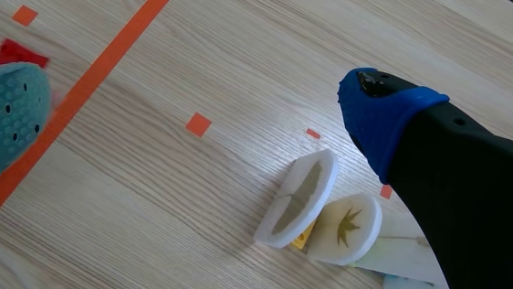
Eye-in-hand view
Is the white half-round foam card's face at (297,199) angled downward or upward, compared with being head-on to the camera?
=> Upward.
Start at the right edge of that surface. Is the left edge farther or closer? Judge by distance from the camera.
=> Farther.
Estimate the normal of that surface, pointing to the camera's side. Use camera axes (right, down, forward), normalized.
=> (-0.80, -0.59, -0.15)
